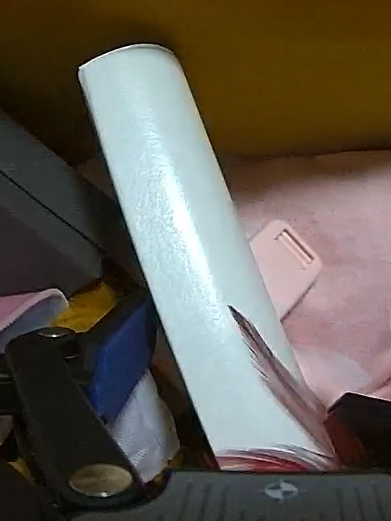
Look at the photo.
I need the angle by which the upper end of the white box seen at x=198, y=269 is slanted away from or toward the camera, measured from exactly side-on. 26° away from the camera.
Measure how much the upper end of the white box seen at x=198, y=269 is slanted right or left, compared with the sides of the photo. 20° left.
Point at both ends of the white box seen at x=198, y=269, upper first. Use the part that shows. x=122, y=46 and x=285, y=486
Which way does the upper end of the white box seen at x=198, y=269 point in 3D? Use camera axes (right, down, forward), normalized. (-0.32, -0.87, 0.39)
